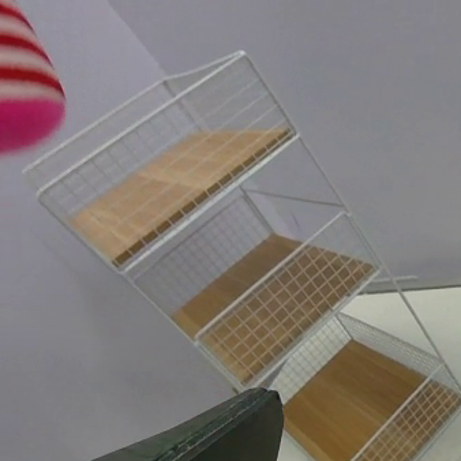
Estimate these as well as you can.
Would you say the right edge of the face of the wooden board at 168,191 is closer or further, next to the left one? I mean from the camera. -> Closer
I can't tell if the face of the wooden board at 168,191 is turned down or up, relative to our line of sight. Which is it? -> Up
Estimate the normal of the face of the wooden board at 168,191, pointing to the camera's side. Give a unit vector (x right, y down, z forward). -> (-0.58, -0.76, -0.30)
